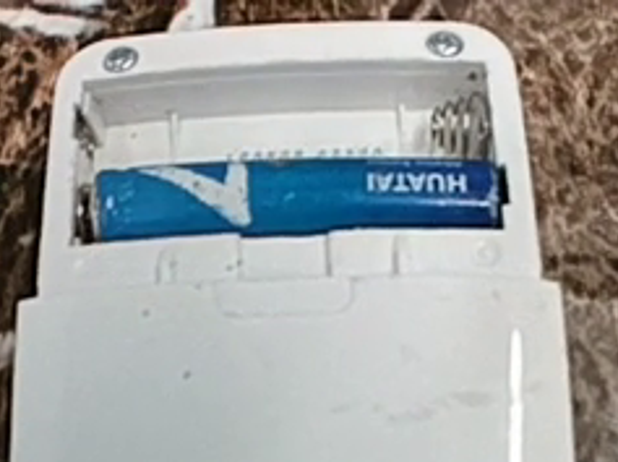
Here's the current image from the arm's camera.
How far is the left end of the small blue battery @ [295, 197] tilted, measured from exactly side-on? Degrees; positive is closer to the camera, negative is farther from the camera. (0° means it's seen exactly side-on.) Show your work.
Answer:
Ends: left [92, 209]; right [499, 198]
Axis, right to left (right, down, forward): x=-1.00, y=0.03, z=0.02
Result: -2
